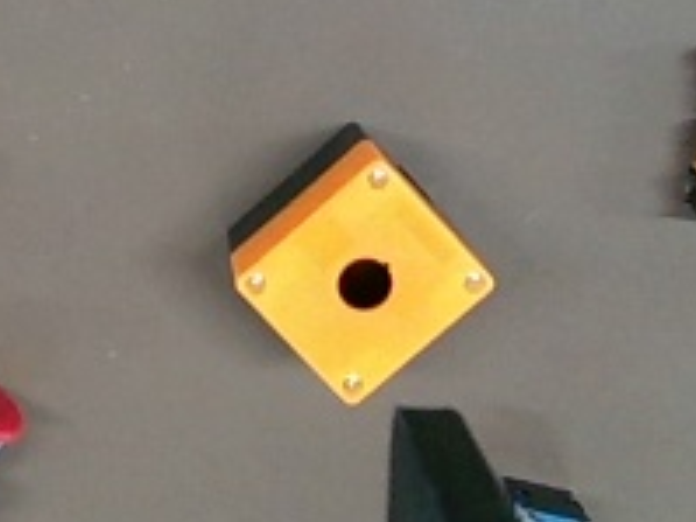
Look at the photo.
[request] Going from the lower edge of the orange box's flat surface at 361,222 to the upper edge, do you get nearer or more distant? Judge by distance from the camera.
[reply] nearer
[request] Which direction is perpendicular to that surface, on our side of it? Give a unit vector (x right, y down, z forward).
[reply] [0.13, 0.33, -0.93]
